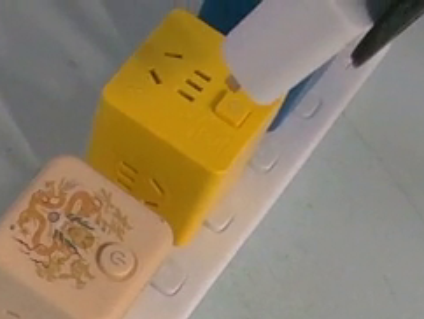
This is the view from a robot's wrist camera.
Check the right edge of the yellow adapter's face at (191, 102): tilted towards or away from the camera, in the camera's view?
away
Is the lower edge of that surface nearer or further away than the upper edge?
nearer
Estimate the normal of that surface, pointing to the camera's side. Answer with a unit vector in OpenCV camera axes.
(0.29, -0.55, -0.78)
